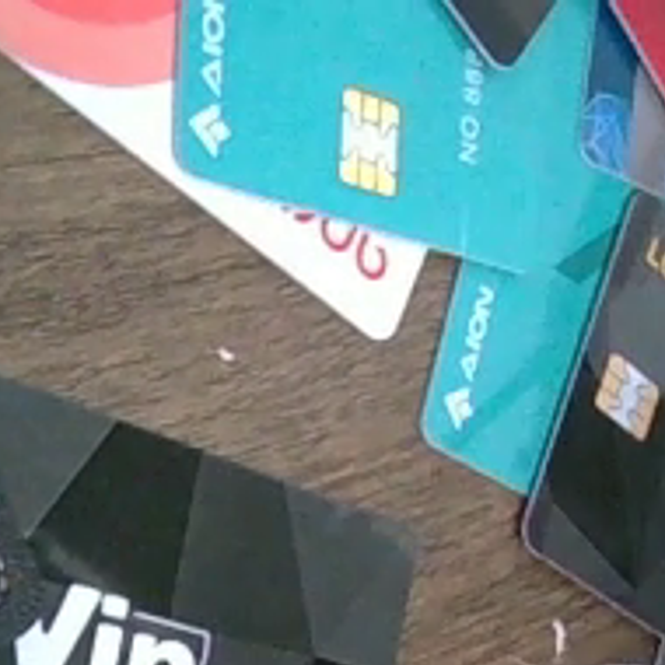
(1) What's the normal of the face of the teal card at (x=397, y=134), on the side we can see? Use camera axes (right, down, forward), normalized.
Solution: [0.57, -0.17, -0.80]
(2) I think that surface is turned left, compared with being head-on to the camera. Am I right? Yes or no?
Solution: No
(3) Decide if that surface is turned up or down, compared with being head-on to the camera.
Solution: Up
